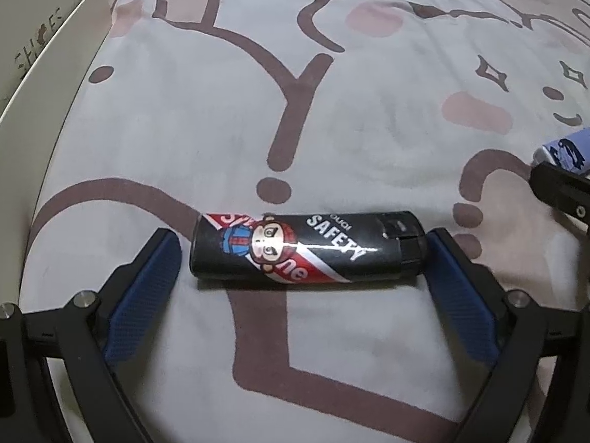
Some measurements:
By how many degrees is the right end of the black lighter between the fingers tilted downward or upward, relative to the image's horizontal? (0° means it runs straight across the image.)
Up by 1 degree.
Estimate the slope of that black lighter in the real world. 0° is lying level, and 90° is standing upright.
0 degrees.
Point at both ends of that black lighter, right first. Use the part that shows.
<426, 243> and <190, 247>
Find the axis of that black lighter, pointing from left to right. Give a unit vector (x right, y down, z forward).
[1.00, -0.01, -0.01]
